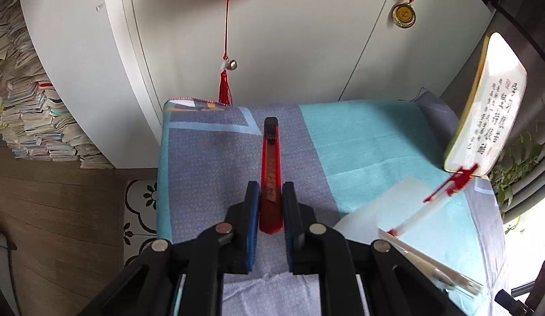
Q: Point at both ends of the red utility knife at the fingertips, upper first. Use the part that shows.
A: <272, 117> and <271, 234>
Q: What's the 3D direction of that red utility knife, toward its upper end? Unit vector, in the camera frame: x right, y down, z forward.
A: [0.00, -0.75, 0.66]
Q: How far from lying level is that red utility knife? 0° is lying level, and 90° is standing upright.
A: 12 degrees.
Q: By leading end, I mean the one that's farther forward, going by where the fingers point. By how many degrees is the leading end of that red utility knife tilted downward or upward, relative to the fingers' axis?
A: Up by 27 degrees.
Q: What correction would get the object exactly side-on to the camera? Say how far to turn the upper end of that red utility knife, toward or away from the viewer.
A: Turn it toward the viewer by 40 degrees.
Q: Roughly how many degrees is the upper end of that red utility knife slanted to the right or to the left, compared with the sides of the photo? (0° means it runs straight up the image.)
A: 0 degrees.
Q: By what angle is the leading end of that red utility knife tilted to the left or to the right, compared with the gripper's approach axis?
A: 0 degrees.
